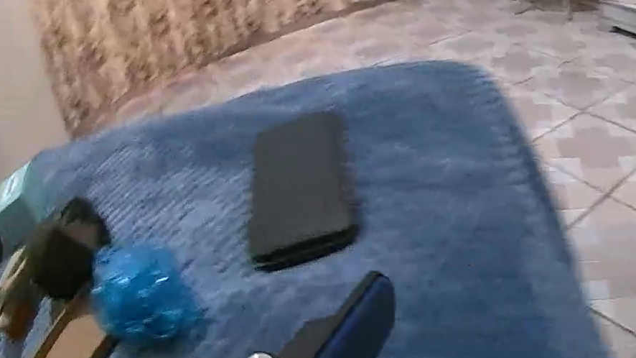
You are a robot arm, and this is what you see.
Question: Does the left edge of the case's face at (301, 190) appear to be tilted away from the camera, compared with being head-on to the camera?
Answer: Yes

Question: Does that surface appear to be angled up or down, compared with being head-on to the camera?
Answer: Up

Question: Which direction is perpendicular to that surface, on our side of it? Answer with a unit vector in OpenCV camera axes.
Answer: [-0.34, -0.74, -0.58]

